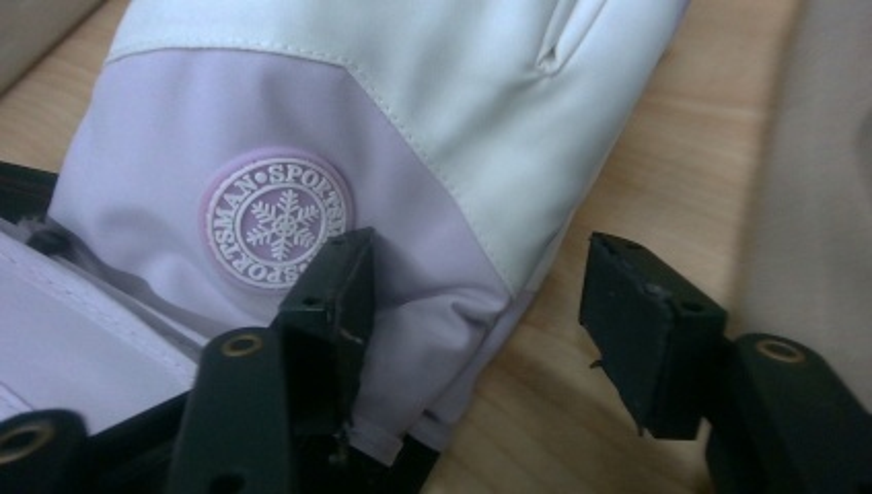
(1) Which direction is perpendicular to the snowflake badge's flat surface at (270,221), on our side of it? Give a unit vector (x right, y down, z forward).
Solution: x=0.09, y=0.27, z=-0.96
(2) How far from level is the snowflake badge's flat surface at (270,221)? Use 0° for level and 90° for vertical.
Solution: 44°.
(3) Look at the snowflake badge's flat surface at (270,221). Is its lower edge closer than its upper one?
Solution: No.
